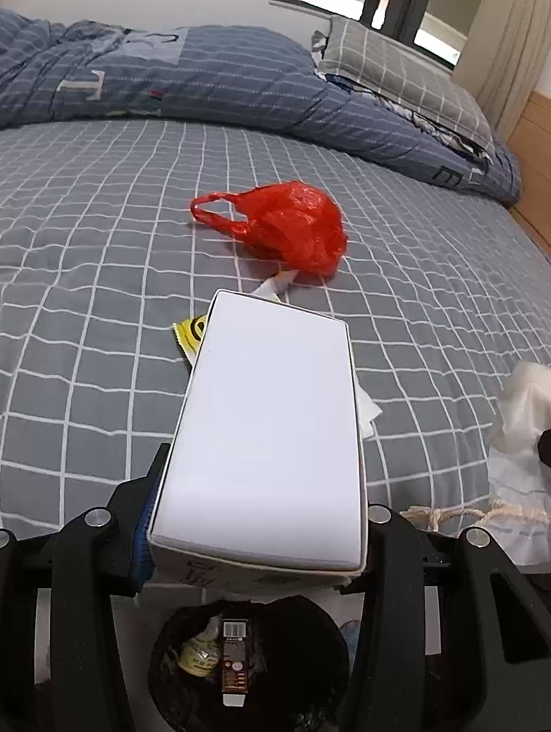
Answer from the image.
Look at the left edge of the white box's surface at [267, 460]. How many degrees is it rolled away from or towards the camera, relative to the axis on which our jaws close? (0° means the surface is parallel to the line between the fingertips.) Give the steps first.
Normal (right, down, forward): x=0.17, y=-0.53, z=-0.83
Line between the fingertips: x=0.99, y=0.01, z=0.13
Result: 3° towards the camera

